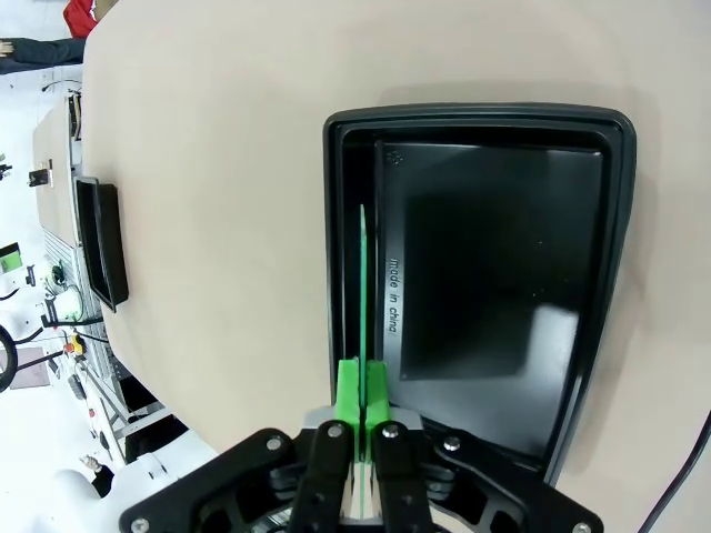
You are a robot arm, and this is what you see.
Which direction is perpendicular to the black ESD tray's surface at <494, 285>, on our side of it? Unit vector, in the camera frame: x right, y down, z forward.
(-0.60, 0.22, -0.76)
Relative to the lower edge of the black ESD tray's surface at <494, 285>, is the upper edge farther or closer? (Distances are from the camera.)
Closer
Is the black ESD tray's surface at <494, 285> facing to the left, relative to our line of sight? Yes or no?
Yes
